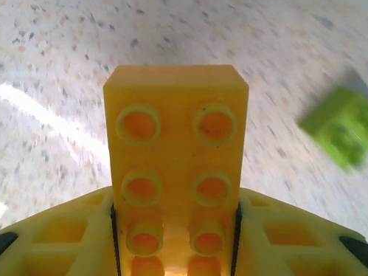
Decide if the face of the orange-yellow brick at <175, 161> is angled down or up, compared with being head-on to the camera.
Down
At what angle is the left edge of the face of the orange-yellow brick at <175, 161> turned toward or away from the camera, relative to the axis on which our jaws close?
Away by 1°
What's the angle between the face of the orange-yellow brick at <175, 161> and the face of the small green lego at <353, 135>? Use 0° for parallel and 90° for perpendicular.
8°
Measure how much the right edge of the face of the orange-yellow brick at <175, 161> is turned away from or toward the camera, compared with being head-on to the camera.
Toward by 1°
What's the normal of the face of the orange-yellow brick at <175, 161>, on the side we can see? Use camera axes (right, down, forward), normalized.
x=0.01, y=0.43, z=-0.90
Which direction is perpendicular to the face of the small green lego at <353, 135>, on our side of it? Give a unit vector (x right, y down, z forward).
x=0.14, y=0.40, z=-0.91
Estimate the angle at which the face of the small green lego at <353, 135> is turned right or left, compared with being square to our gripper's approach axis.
Right by 7°
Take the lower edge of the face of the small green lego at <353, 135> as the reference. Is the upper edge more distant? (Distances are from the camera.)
No
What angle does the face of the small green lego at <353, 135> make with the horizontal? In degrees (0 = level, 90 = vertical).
4°
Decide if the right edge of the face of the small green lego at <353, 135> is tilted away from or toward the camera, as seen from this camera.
Away
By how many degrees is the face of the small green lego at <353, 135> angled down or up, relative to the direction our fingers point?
Up by 11°
